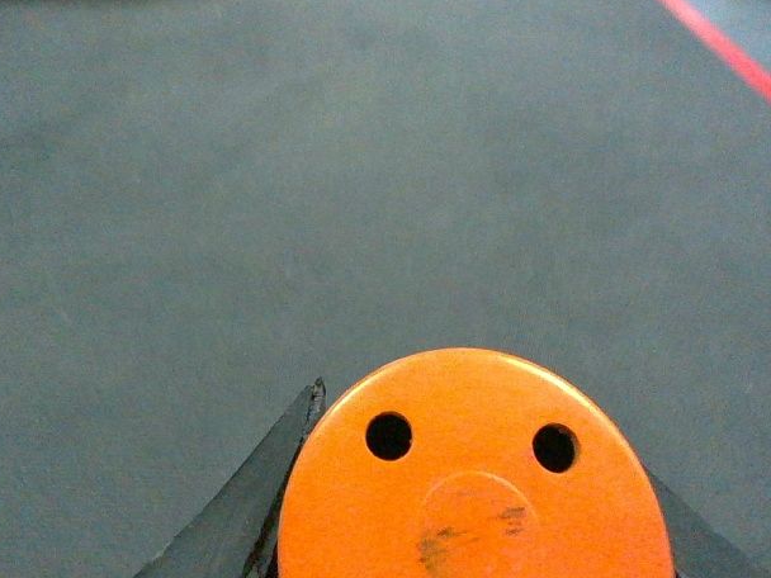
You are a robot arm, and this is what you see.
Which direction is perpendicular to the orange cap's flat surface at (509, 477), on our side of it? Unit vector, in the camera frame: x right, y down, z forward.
[0.02, -0.31, -0.95]
